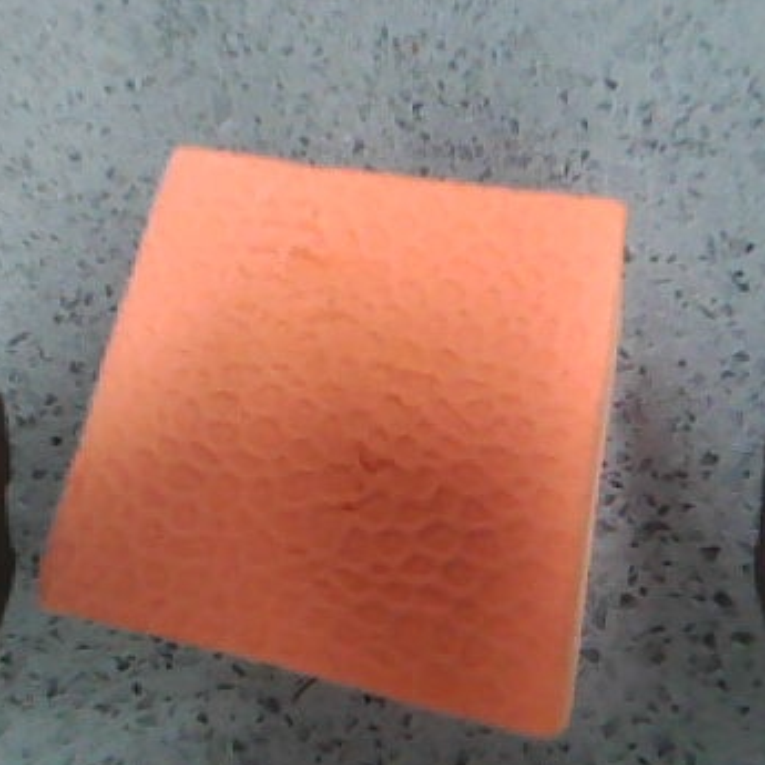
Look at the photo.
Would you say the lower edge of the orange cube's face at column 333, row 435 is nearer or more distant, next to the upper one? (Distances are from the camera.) nearer
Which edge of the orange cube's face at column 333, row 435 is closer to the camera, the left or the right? right
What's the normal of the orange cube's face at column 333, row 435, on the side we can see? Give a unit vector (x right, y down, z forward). x=-0.16, y=-0.25, z=-0.95
